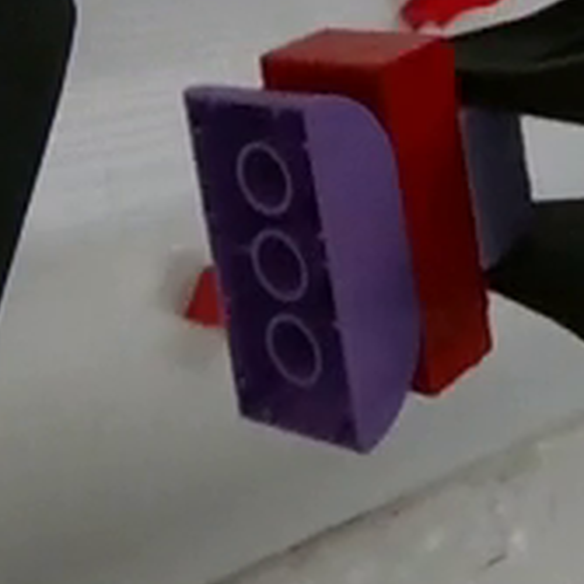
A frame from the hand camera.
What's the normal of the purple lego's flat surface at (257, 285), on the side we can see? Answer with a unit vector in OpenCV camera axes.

(-0.70, 0.39, -0.60)

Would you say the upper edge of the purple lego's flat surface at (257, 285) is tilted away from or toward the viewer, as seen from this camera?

toward

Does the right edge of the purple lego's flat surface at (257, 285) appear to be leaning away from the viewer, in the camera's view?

no

